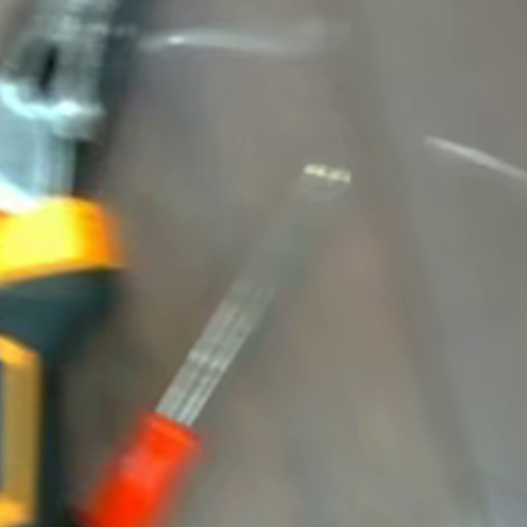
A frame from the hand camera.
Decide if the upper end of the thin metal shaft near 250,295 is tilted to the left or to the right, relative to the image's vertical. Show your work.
Ends: upper 334,164; lower 170,421
Result: to the right
